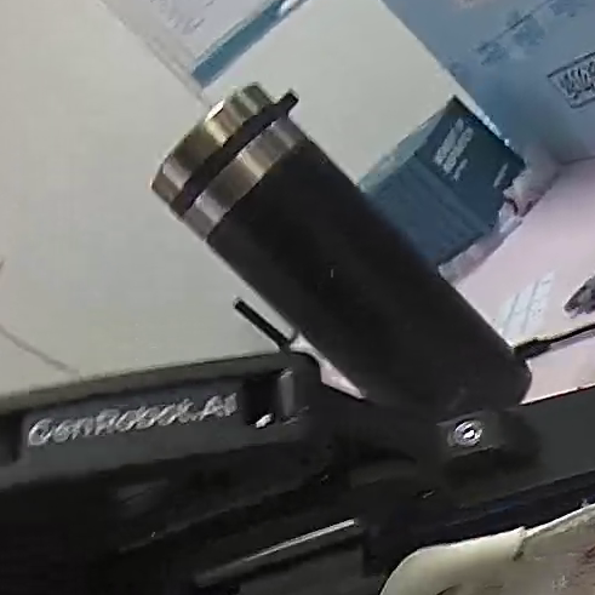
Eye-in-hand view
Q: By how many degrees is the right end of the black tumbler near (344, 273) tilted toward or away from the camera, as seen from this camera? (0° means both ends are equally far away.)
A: Away by 3 degrees.
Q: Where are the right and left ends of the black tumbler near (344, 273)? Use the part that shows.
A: (496, 423) and (195, 125)
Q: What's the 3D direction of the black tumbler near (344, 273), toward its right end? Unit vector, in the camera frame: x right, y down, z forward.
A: x=0.72, y=0.69, z=0.03
